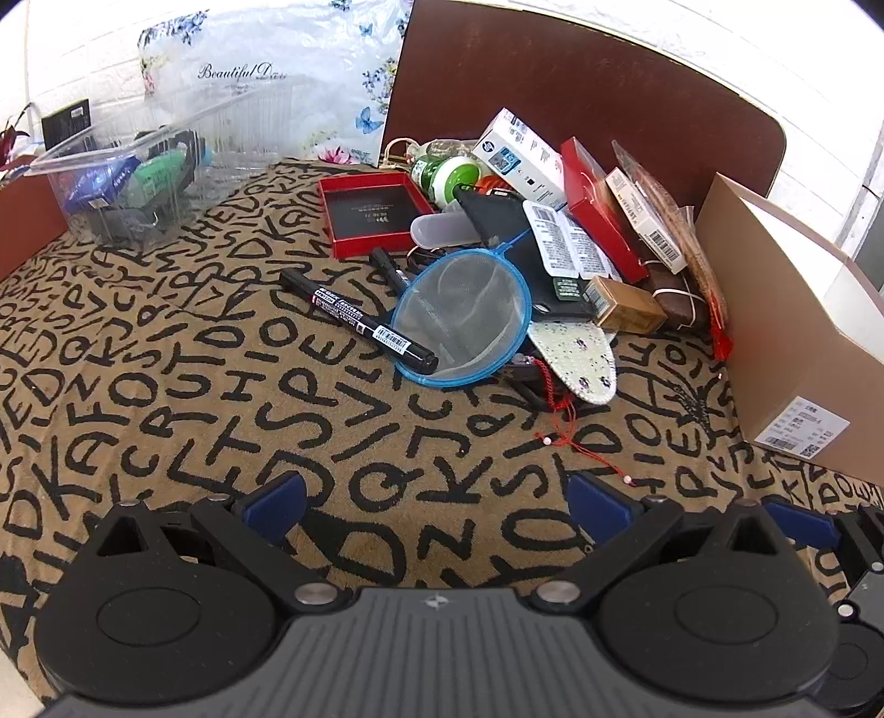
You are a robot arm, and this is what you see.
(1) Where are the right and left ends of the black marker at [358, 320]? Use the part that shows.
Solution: [436, 369] and [280, 271]
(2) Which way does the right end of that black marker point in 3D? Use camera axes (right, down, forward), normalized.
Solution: [0.79, 0.49, -0.38]
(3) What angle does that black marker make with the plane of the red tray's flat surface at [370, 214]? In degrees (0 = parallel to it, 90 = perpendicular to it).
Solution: 4°.
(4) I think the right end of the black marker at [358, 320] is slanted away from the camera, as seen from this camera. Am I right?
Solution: No.
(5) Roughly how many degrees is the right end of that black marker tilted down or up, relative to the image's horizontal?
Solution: 32° down.
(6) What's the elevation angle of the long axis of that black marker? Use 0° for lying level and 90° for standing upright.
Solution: 3°.
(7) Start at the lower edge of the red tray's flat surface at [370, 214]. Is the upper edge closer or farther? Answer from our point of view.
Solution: Farther.
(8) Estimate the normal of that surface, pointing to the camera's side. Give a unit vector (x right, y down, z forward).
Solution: [0.14, -0.67, -0.73]
